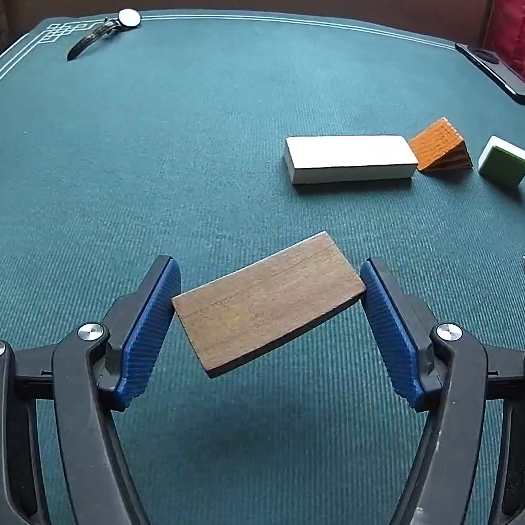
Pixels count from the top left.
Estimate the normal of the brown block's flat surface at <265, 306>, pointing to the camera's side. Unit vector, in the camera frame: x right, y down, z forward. x=0.05, y=-0.51, z=-0.86
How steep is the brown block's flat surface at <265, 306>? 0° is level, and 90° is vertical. 2 degrees
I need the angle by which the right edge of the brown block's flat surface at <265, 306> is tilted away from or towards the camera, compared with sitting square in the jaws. 3 degrees away
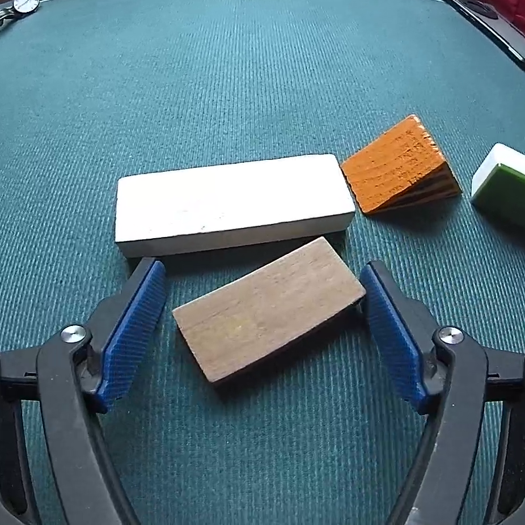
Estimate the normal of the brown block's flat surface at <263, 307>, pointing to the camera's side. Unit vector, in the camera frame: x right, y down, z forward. x=0.04, y=-0.40, z=-0.92
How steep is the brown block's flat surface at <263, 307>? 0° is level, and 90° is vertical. 2 degrees
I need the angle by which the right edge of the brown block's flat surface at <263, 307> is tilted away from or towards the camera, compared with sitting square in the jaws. 1 degree away
